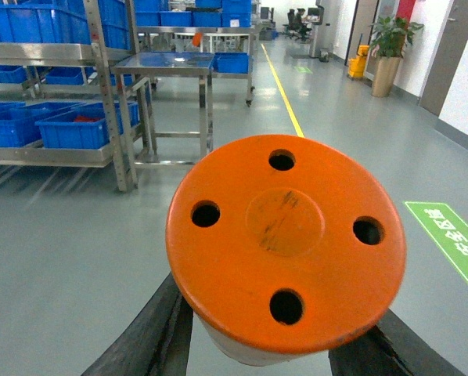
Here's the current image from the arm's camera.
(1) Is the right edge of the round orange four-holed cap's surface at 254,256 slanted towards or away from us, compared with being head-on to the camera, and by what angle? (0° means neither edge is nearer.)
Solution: 4° away from us
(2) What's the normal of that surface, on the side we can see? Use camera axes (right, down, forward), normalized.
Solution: x=0.00, y=-0.12, z=-0.99
